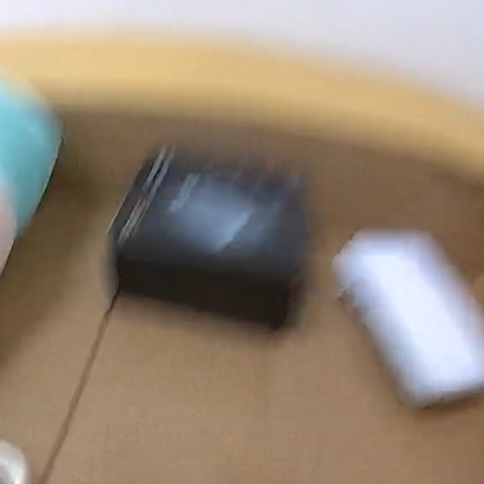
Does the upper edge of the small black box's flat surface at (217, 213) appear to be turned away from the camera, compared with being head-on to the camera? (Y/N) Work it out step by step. Normal (right, down, forward): (0.11, -0.81, -0.58)
Result: Y
